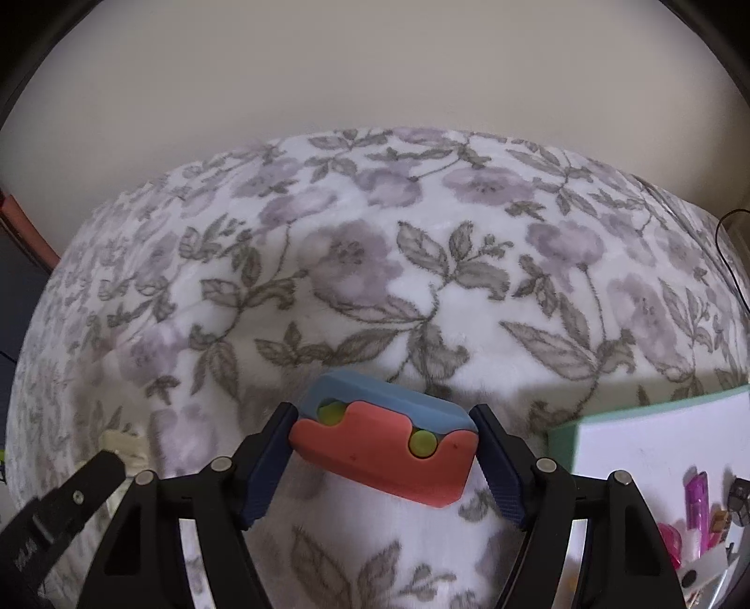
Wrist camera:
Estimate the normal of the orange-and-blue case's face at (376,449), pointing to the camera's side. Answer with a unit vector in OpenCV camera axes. [-0.02, -0.51, -0.86]
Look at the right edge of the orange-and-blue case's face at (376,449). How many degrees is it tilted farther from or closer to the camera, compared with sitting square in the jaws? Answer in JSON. {"direction": "closer", "degrees": 1}
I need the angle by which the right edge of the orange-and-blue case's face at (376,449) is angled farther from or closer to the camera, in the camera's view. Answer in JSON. {"direction": "closer", "degrees": 1}
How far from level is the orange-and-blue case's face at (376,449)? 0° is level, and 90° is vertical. 6 degrees.
